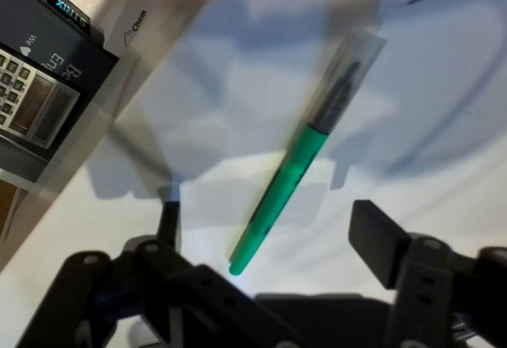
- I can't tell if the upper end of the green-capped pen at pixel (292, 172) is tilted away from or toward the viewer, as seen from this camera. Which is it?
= Toward.
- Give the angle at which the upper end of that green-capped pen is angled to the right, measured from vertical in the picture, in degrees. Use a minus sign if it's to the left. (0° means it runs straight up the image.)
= 31
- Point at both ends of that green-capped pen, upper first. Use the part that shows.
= (359, 62) and (230, 273)
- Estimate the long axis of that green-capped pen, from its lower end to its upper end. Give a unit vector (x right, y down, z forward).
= [0.43, -0.80, -0.42]
